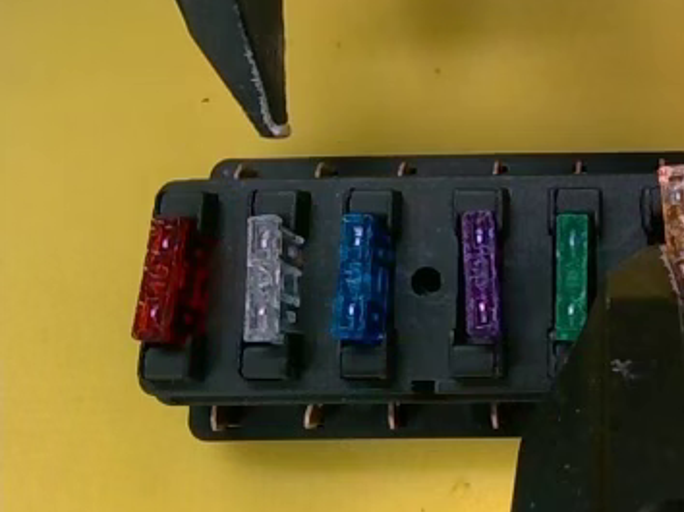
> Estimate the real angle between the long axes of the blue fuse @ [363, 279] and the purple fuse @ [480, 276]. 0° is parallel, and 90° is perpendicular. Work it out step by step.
Ends: upper [366, 213]; lower [361, 345]
Axis, lower to upper (right, down, forward): (0.03, -0.98, 0.21)
Other ends: upper [478, 211]; lower [483, 343]
Other axis, lower to upper: (-0.01, -0.99, 0.15)
Result: 4 deg
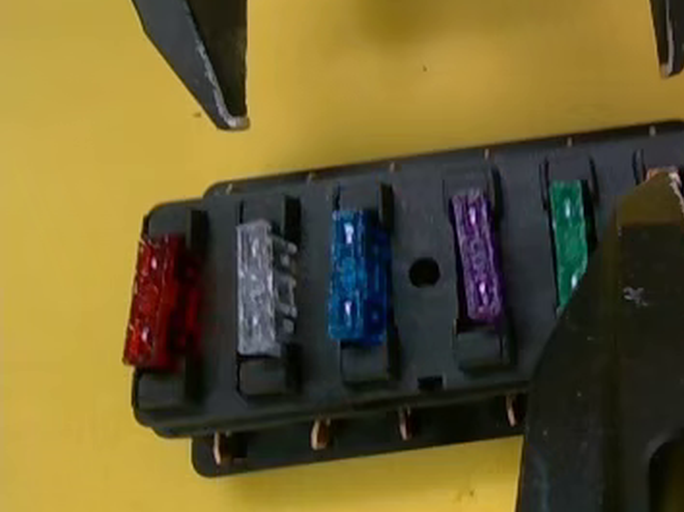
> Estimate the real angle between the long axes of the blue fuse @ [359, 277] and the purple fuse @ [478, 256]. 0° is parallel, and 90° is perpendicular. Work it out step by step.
Ends: upper [364, 211]; lower [355, 346]
Axis, lower to upper (right, down, forward): (0.05, -0.96, 0.28)
Other ends: upper [467, 190]; lower [489, 322]
Other axis, lower to upper: (-0.11, -0.96, 0.27)
Result: 9 deg
